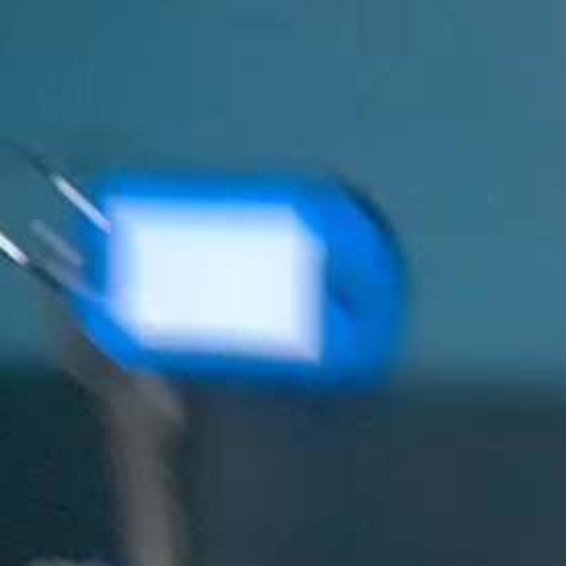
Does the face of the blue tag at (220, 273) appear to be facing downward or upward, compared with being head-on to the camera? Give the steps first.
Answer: Normal (right, down, forward): x=-0.70, y=-0.24, z=-0.67
Result: Up.
